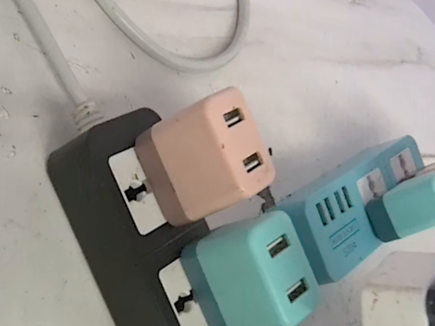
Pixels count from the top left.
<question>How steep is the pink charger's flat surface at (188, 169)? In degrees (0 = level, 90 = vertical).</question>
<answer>89°</answer>
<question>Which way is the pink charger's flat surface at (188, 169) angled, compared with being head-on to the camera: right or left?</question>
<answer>left</answer>
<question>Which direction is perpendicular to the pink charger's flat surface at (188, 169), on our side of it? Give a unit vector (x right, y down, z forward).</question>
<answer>(-0.58, 0.27, -0.77)</answer>
